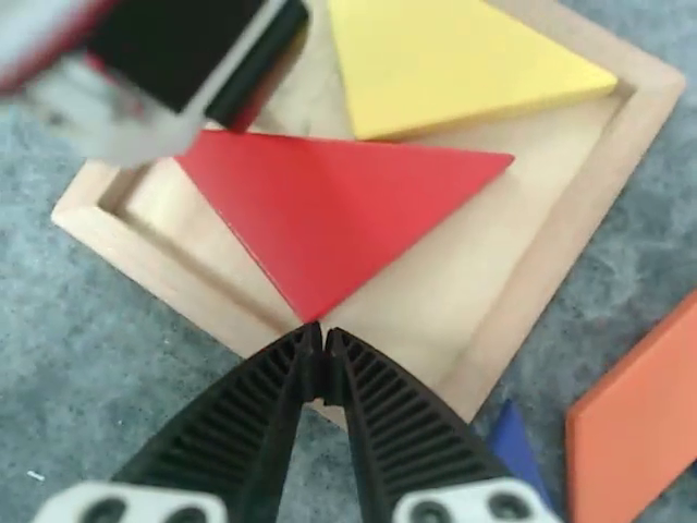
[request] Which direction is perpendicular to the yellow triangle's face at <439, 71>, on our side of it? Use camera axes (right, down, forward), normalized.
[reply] [-0.09, -0.09, -0.99]
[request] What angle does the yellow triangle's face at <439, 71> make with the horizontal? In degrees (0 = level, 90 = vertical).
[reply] 1°.
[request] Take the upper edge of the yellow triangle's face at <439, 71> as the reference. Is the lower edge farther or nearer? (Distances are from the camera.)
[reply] Nearer.
